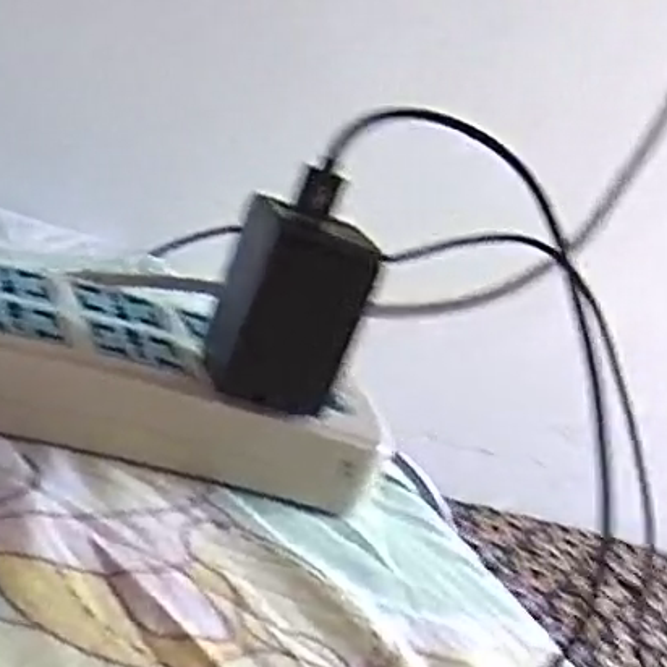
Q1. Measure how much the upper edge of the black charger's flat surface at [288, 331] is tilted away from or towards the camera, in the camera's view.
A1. Towards by 22°

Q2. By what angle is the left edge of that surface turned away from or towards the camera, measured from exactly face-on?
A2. Towards by 13°

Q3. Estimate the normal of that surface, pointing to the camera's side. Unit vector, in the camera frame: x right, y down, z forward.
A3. (0.23, 0.38, -0.90)

